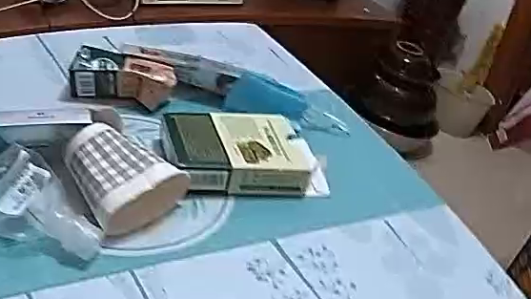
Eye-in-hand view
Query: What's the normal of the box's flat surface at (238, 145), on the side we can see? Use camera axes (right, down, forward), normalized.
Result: [0.23, -0.81, -0.54]
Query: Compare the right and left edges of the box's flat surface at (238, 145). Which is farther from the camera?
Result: Right.
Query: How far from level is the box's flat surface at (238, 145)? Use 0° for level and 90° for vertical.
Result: 0 degrees.
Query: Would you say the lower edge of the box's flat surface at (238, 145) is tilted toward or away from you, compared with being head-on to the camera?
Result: Toward.
